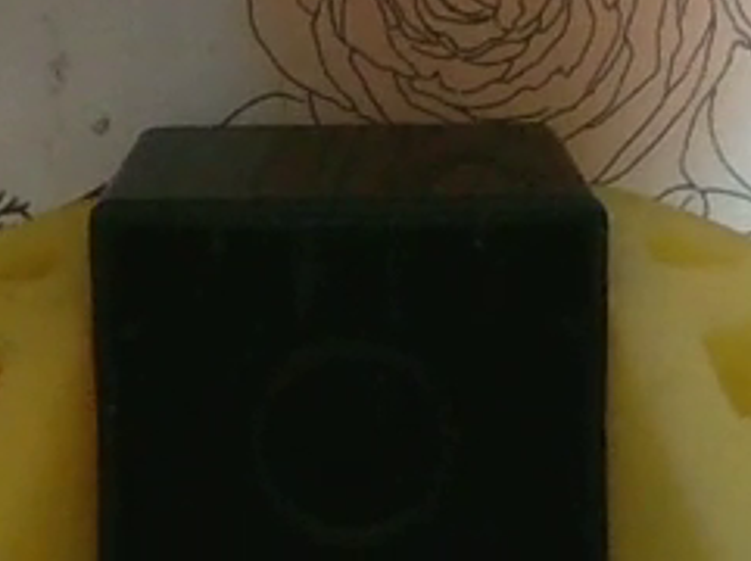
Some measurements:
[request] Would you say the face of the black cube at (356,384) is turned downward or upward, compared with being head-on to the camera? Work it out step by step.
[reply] Normal (right, down, forward): (-0.01, 0.41, -0.91)
Result: downward
